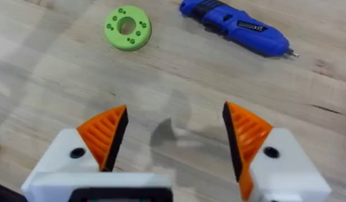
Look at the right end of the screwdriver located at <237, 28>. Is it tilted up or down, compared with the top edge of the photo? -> down
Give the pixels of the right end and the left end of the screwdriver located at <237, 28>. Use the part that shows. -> <299, 54> and <180, 3>
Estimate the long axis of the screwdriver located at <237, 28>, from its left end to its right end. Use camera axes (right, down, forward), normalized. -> x=0.87, y=0.47, z=-0.16
